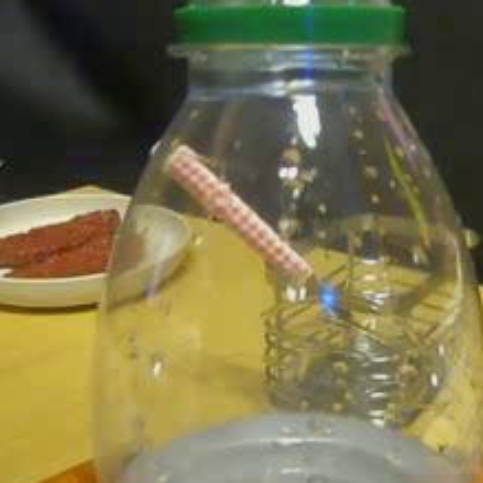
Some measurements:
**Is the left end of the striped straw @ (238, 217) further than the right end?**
Yes.

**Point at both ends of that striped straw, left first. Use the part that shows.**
(170, 152) and (307, 281)

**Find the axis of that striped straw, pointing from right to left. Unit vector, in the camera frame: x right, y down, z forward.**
[-0.67, -0.73, 0.16]

